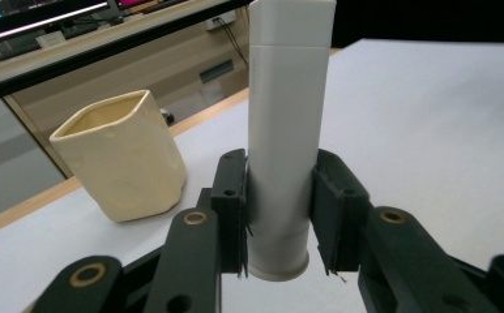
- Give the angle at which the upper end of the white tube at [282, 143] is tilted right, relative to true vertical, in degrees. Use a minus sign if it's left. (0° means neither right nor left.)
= 17
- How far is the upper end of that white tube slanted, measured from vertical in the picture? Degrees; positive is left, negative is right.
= -4
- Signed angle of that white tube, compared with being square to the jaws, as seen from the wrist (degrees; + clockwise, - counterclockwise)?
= 2
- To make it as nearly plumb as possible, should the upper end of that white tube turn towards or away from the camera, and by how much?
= turn it 15 degrees towards the camera
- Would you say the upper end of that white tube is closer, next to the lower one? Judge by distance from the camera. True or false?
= true
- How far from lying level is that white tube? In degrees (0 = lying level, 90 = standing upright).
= 67 degrees
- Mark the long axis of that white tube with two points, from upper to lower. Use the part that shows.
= [293, 0] and [271, 280]
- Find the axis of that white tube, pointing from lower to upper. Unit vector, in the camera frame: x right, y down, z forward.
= x=0.04, y=-0.95, z=-0.32
